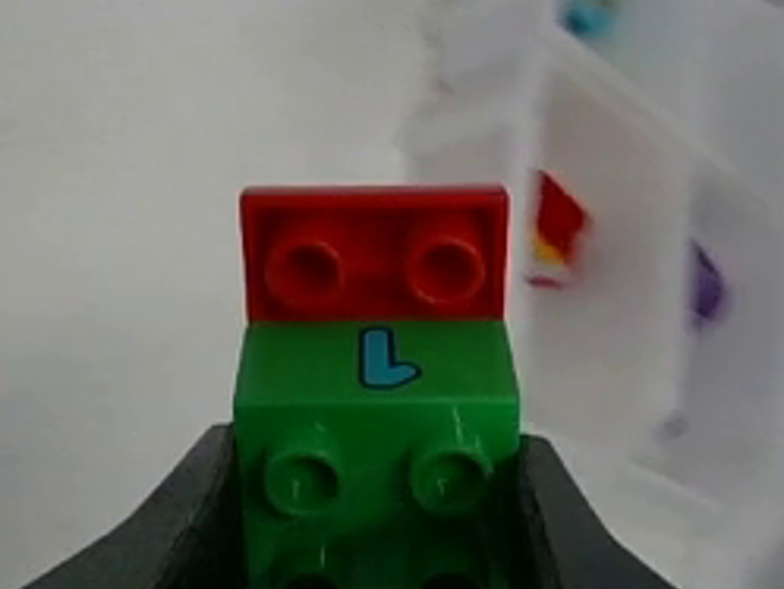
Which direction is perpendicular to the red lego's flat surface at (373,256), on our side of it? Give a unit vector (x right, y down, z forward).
[0.01, 0.54, -0.84]
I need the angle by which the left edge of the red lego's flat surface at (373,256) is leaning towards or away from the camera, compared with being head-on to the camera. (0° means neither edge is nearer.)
0°
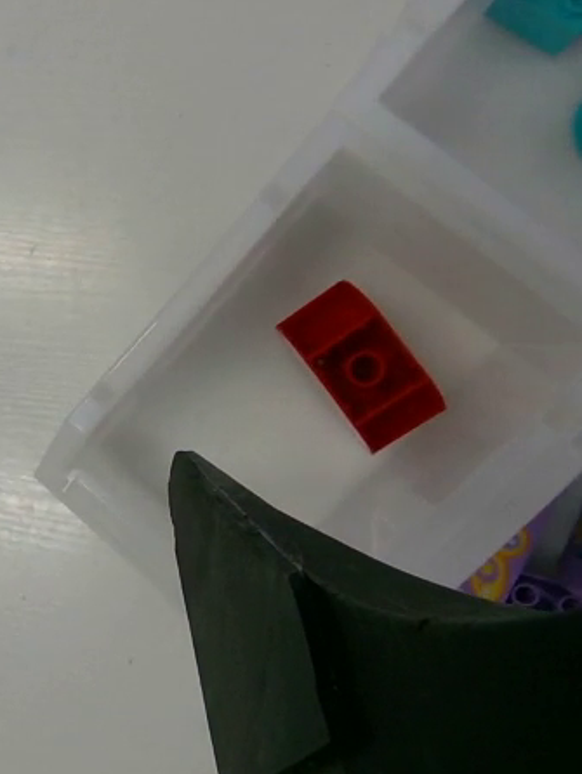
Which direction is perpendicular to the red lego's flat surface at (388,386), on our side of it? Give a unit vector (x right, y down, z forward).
[0.06, 0.07, -1.00]
